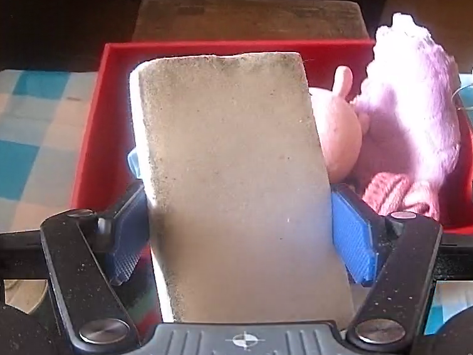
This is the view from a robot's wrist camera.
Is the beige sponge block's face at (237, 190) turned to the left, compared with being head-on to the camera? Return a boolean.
false

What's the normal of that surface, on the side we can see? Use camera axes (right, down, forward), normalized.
(0.21, -0.15, -0.97)

